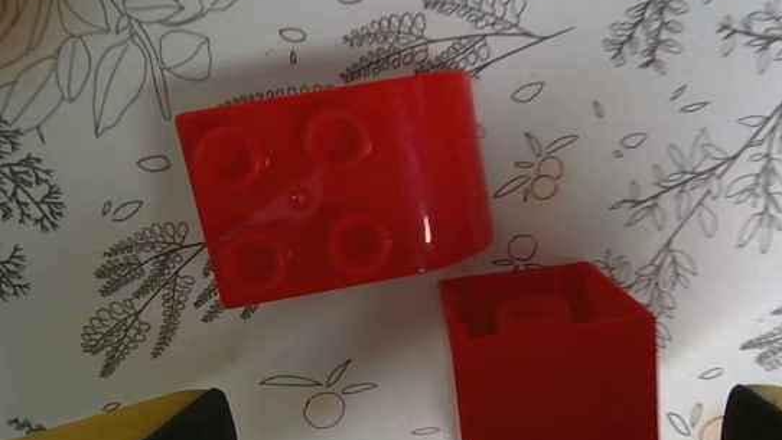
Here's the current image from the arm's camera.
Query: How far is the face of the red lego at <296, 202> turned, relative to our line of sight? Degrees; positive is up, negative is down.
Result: -8
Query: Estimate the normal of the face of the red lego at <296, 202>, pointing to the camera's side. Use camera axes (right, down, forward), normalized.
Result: (-0.04, 0.16, -0.99)
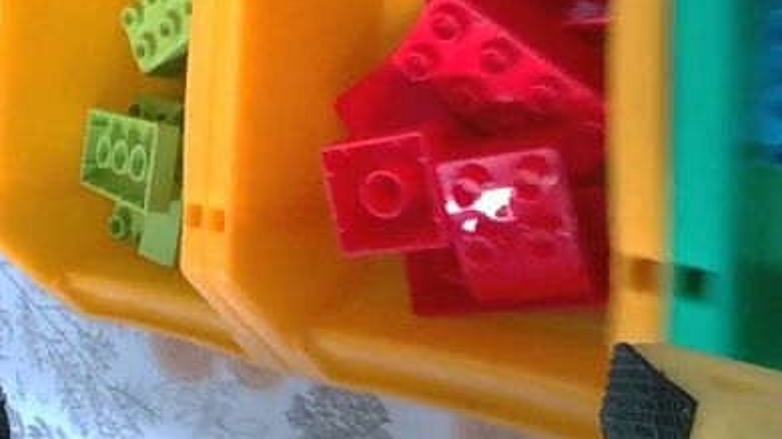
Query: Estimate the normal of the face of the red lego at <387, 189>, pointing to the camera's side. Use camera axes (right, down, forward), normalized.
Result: (-0.20, 0.29, -0.94)
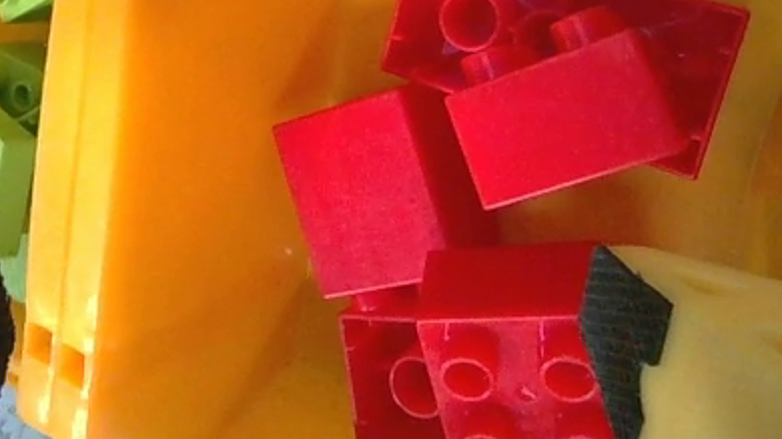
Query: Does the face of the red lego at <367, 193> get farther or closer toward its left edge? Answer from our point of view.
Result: farther
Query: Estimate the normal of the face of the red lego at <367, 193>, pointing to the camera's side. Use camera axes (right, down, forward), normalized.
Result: (-0.36, 0.25, -0.90)
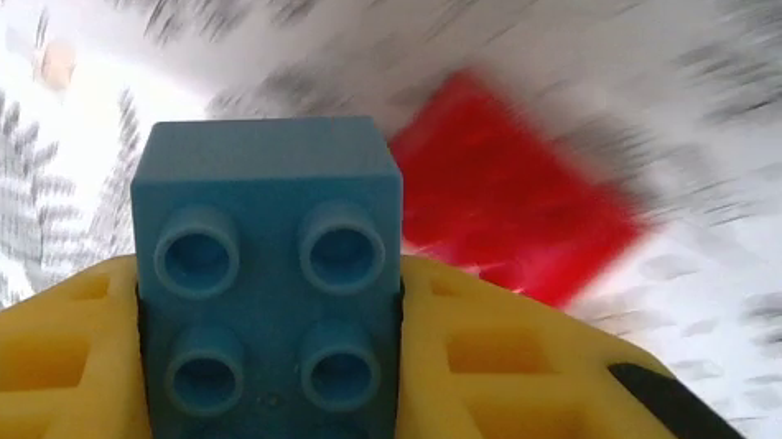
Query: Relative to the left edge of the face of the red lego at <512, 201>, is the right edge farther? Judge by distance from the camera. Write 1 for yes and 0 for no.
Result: 1
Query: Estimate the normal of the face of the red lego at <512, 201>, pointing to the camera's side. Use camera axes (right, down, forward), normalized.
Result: (0.07, 0.36, -0.93)
